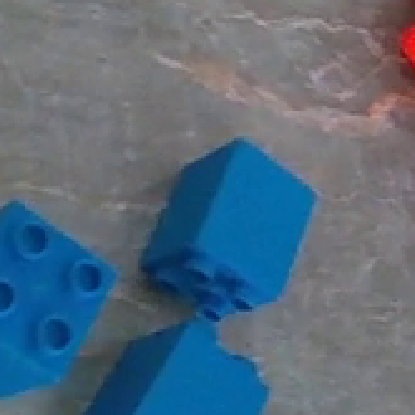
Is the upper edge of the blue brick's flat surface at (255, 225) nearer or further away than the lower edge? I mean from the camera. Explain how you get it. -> Normal (right, down, forward): x=0.54, y=-0.25, z=-0.80
Result: further away
